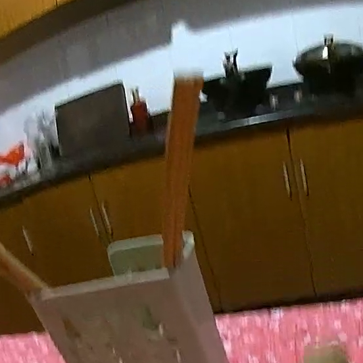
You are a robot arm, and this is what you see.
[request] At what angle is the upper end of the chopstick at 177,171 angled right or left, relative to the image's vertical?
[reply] Right by 5°.
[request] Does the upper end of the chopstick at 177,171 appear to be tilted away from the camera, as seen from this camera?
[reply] No.
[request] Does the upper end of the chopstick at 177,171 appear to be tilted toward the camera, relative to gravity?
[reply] Yes.
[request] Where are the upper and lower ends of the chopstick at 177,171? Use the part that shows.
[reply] 188,73 and 172,269
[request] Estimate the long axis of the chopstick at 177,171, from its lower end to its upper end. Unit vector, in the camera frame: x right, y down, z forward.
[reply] [0.06, -0.86, -0.50]
